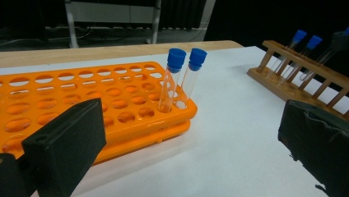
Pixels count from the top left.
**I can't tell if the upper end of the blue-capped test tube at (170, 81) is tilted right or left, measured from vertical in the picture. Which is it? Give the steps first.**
Ends: upper (178, 48); lower (163, 112)
Result: right

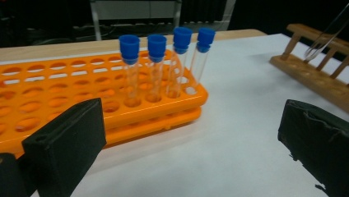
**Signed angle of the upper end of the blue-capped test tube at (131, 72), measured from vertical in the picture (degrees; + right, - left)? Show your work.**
Ends: upper (129, 34); lower (133, 107)
Result: -3

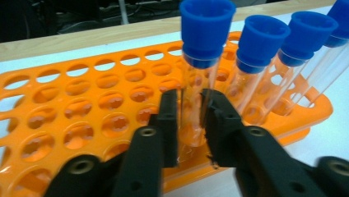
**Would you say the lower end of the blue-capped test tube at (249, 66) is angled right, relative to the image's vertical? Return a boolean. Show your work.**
Ends: lower (230, 109); upper (271, 17)
Result: false

